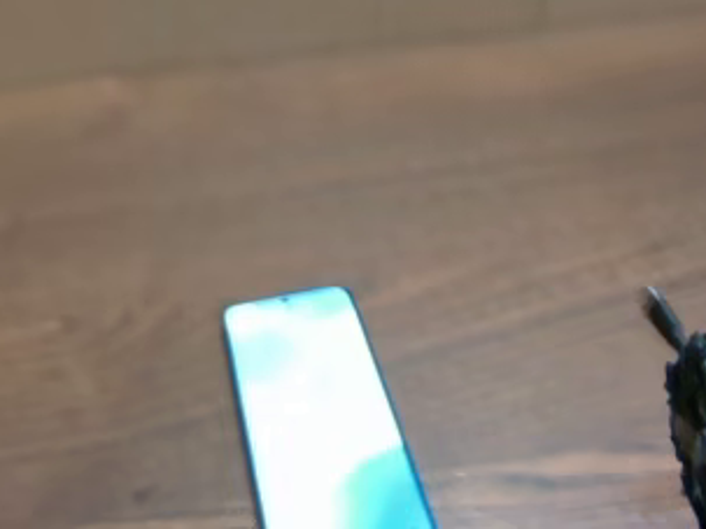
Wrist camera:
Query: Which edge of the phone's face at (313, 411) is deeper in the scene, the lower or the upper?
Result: upper
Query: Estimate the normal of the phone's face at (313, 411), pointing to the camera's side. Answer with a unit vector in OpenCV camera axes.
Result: x=0.01, y=-0.65, z=-0.76
